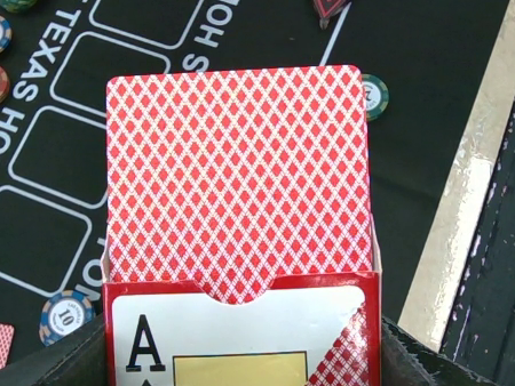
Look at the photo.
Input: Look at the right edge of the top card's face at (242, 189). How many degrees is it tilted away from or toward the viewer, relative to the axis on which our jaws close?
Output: toward by 3 deg
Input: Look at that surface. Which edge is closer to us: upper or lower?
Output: lower
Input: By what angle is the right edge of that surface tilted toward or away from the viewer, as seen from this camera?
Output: toward by 6 deg
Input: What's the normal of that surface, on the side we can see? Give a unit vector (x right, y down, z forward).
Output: [-0.08, -0.20, -0.98]
